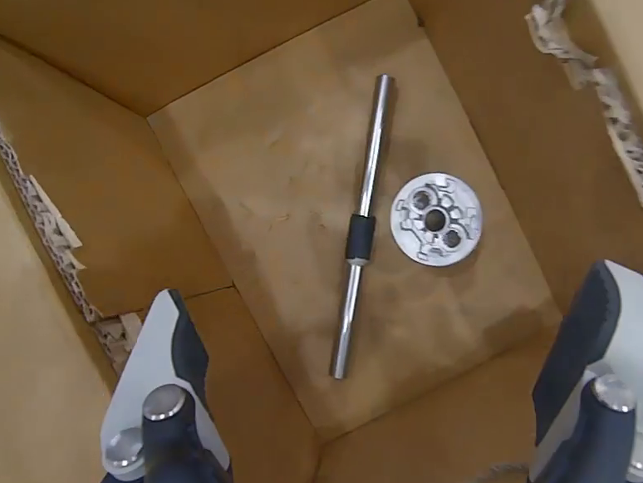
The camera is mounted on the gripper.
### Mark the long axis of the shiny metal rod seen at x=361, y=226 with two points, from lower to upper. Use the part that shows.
x=337, y=378 and x=386, y=74

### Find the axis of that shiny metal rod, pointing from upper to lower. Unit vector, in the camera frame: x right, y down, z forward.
[-0.15, 0.99, 0.05]

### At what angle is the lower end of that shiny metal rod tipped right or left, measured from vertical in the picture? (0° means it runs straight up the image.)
9° left

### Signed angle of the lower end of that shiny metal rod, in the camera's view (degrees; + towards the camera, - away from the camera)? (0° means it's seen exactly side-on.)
0

